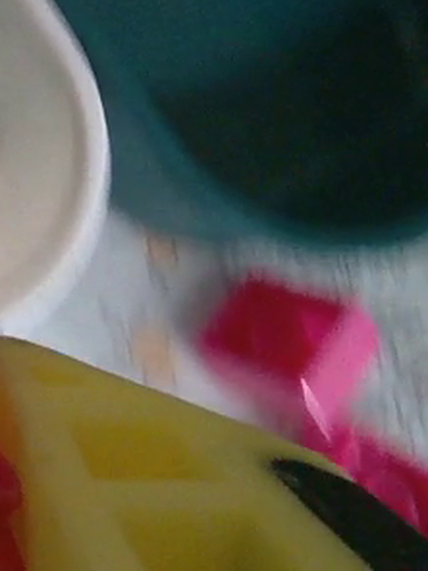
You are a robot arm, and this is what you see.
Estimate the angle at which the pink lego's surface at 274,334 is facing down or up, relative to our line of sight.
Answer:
36 deg up
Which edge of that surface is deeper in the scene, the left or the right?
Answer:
left
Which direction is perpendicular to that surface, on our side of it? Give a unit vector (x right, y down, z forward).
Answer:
(-0.36, -0.60, -0.72)
